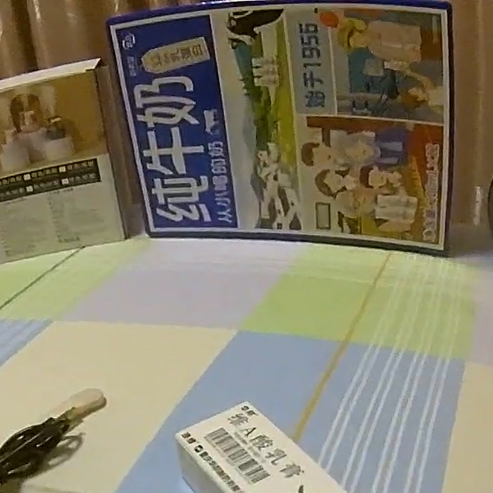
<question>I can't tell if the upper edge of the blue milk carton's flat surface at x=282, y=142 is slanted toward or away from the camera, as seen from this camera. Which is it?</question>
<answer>Toward.</answer>
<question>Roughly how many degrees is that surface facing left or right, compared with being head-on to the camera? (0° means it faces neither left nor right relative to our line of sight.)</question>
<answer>13 degrees left.</answer>
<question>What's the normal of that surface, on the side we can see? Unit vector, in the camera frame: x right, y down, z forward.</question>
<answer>(-0.27, 0.36, -0.89)</answer>
